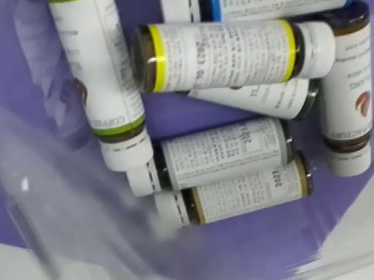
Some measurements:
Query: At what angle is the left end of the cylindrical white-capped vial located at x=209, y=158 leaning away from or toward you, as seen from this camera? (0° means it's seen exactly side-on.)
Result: 0 degrees
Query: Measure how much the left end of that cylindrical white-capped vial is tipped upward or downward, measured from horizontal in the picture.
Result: downward by 16 degrees
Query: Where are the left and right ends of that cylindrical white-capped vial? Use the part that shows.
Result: x=128, y=181 and x=291, y=135
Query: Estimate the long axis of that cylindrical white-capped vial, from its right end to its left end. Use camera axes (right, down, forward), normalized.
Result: (-0.96, 0.28, 0.03)
